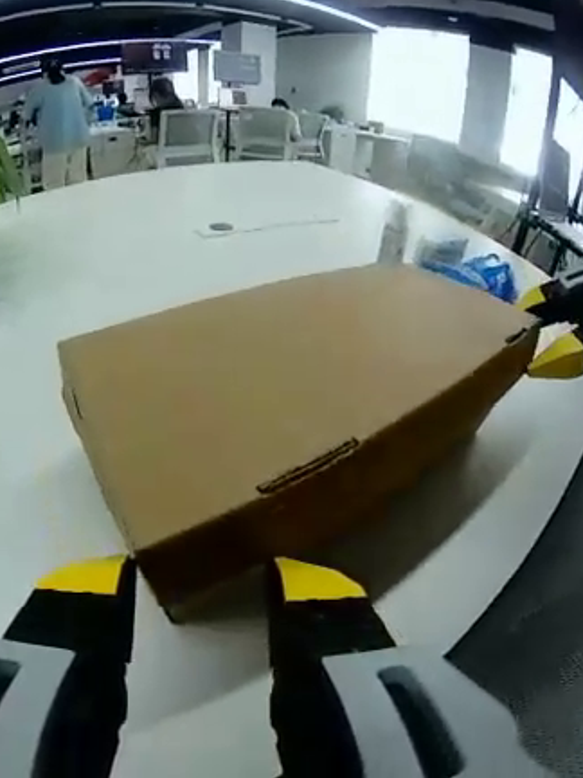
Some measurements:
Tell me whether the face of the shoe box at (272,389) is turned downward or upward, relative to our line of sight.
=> up
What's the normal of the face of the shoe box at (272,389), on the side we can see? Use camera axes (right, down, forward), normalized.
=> x=0.06, y=-0.80, z=-0.60
